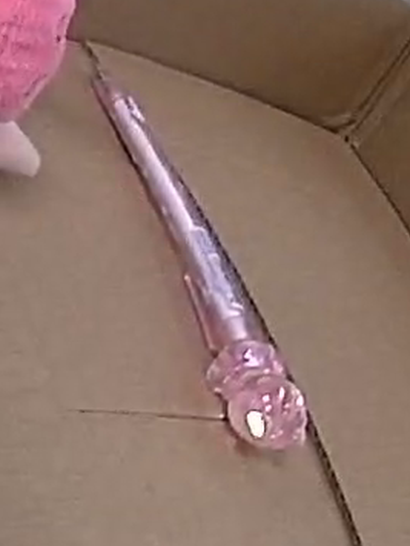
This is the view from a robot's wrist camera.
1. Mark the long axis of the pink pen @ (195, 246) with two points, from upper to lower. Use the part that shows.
(85, 52) and (280, 452)
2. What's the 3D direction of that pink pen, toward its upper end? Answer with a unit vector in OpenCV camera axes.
(-0.30, -0.69, 0.66)
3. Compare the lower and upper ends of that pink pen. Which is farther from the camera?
Upper
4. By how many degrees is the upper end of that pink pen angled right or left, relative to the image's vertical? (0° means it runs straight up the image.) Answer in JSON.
{"direction": "left", "degrees": 26}
